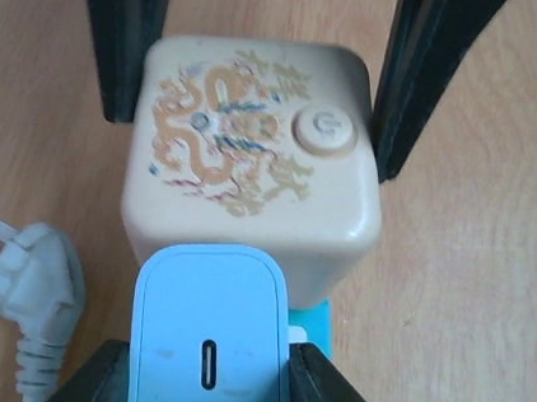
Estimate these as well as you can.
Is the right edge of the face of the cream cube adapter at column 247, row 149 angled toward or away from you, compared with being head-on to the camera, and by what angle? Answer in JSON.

{"direction": "away", "degrees": 5}

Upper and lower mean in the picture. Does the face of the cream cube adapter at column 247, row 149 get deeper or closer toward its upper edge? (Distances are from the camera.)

Deeper

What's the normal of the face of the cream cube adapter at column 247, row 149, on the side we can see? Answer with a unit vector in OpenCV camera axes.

[0.12, -0.39, -0.91]

